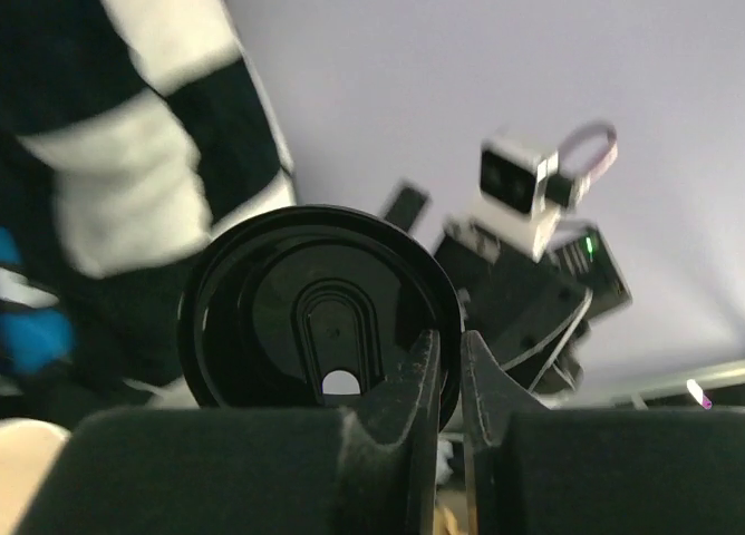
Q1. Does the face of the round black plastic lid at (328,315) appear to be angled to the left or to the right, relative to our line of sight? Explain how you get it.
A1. Normal (right, down, forward): [-0.16, 0.27, -0.95]
Result: Left.

